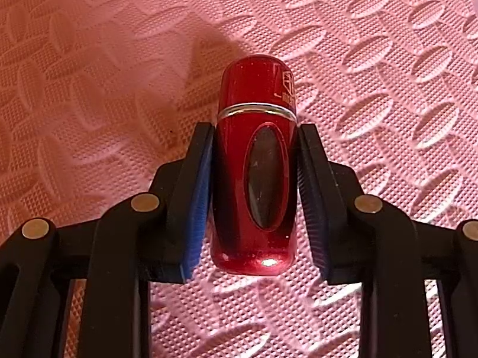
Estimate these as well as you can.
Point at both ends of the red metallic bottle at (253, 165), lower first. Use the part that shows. (250, 275) and (256, 55)
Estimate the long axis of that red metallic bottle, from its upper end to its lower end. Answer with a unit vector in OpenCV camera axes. (-0.04, 0.98, -0.18)
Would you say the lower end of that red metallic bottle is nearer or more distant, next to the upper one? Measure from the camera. Nearer.
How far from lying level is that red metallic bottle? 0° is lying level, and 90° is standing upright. 5°.
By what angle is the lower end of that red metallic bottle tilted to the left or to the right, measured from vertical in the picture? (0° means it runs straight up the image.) Left by 2°.
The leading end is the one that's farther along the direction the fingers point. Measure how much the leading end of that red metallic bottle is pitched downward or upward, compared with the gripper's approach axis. Up by 42°.
